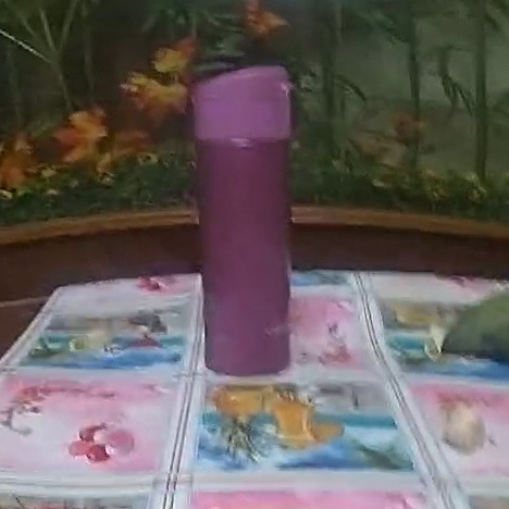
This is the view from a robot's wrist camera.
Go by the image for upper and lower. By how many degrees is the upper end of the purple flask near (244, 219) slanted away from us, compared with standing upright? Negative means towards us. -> -2
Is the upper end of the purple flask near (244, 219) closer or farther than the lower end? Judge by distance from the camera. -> closer
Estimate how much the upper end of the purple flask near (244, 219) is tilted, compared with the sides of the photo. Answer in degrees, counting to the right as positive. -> 0
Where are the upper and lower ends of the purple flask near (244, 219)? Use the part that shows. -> (244, 66) and (243, 375)
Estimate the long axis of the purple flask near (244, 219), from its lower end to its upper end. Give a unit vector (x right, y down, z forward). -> (0.02, -0.97, -0.24)
